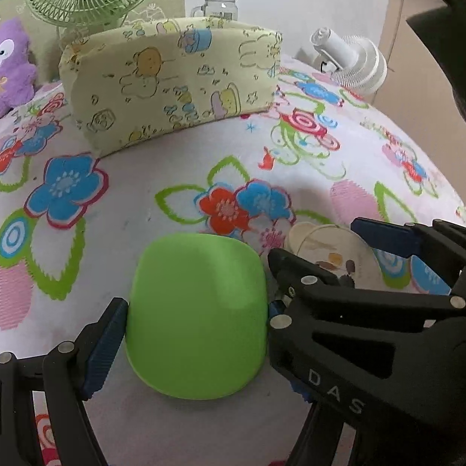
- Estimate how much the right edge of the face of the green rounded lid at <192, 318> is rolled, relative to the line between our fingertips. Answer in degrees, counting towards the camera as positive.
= 3
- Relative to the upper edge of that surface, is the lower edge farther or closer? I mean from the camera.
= Closer.
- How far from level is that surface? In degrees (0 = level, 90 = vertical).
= 2 degrees.
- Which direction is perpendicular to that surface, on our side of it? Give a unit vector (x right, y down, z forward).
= [0.10, -0.53, -0.84]
